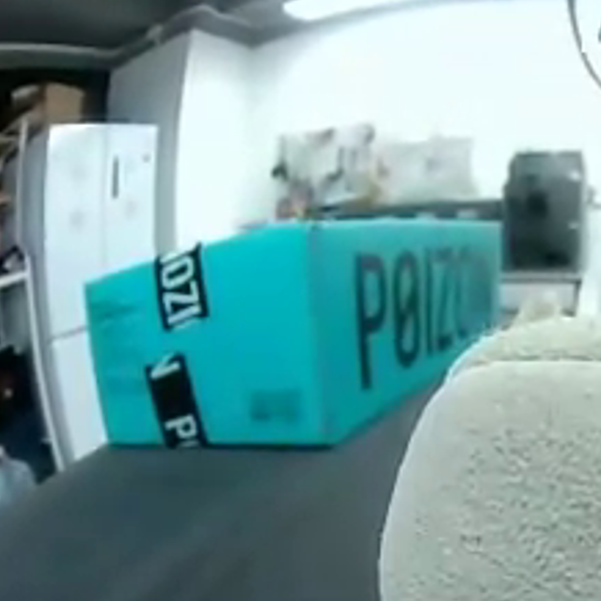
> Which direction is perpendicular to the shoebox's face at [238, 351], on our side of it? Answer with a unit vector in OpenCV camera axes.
[-0.57, 0.14, -0.81]
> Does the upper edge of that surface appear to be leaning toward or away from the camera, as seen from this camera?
Toward.
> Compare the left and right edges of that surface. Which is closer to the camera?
Right.
